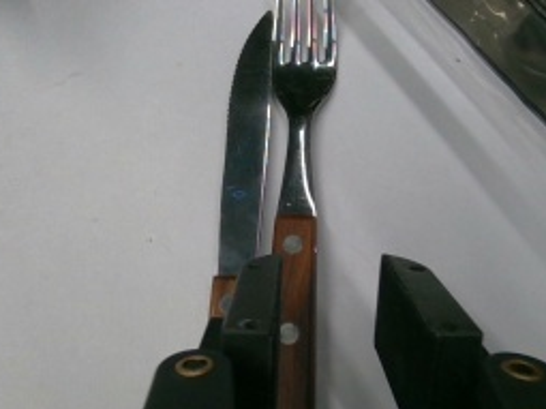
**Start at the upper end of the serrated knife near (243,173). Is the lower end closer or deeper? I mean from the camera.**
closer

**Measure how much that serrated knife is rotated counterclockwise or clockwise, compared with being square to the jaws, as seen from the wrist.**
clockwise by 5 degrees

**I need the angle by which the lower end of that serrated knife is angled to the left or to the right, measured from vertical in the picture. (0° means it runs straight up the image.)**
to the left by 6 degrees

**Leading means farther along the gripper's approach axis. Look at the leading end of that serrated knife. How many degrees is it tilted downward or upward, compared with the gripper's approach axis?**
upward by 50 degrees

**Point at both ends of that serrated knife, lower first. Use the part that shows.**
(227,319) and (261,12)

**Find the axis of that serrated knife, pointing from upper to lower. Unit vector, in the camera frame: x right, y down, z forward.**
(-0.07, 0.88, -0.48)

